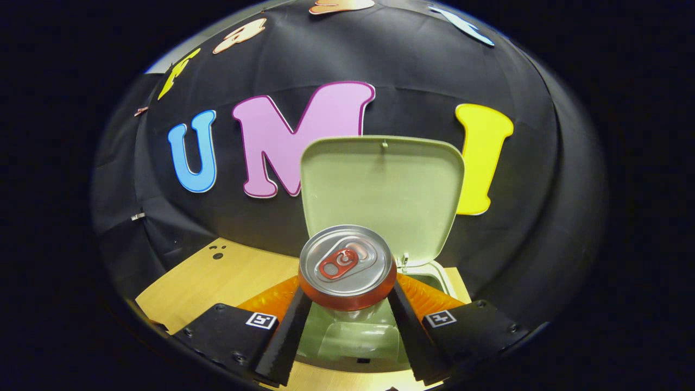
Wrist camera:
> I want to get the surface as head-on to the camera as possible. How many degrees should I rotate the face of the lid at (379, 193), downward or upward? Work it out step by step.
Normal (right, down, forward): x=-0.18, y=0.38, z=-0.91
Result: turn it 21 degrees up
